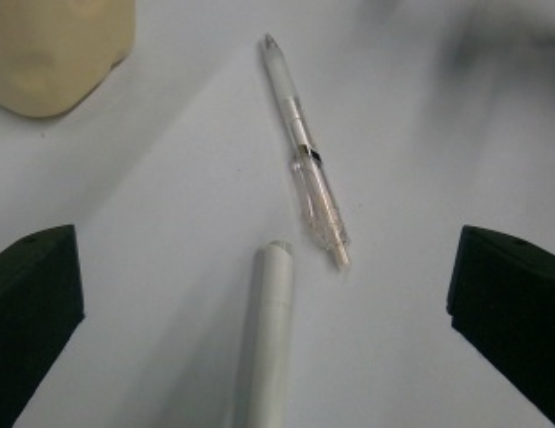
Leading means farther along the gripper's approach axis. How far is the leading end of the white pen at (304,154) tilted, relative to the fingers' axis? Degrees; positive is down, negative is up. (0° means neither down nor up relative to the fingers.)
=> -49
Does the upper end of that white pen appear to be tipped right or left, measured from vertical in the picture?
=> left
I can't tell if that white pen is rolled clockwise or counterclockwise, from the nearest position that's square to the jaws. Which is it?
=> counterclockwise
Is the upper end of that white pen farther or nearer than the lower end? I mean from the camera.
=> farther
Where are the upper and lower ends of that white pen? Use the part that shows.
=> (268,34) and (338,269)
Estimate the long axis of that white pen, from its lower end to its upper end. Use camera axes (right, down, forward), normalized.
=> [-0.22, -0.91, 0.36]
